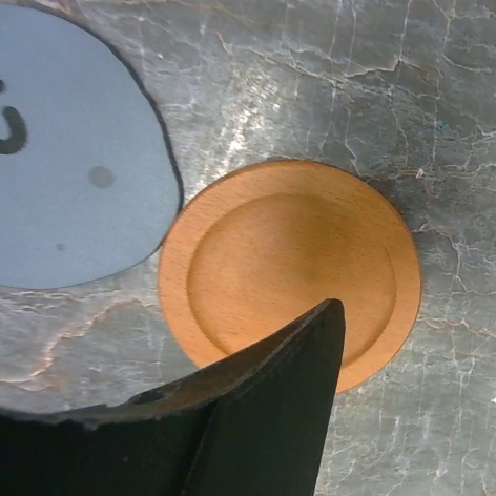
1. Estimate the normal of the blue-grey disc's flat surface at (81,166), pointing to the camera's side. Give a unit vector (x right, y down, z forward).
x=-0.18, y=0.28, z=-0.94
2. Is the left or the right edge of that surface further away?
left
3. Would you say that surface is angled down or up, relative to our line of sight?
down
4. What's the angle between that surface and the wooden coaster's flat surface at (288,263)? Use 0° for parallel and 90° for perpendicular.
1°
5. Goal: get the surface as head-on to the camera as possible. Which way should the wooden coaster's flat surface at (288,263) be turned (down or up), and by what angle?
turn it 17° up
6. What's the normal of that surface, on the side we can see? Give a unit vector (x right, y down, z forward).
x=-0.17, y=0.26, z=-0.95
